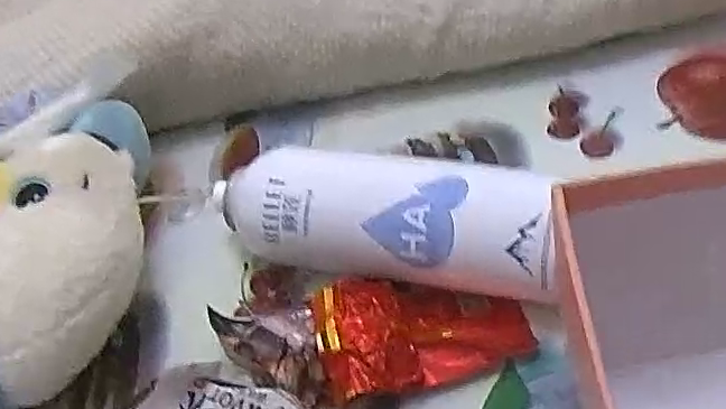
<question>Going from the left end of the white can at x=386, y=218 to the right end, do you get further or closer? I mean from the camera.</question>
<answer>Closer.</answer>
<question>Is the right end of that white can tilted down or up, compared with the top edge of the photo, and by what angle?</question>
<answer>Down by 8 deg.</answer>
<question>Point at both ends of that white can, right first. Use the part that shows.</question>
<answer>x=566, y=244 and x=210, y=195</answer>
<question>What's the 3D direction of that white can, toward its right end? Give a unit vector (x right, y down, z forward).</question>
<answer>x=0.89, y=0.13, z=-0.44</answer>
